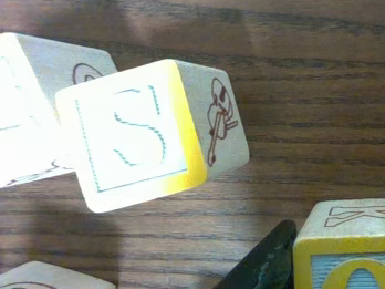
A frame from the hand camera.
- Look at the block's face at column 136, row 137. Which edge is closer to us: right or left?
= The right edge
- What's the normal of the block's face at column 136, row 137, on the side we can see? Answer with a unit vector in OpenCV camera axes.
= [-0.45, 0.11, -0.88]
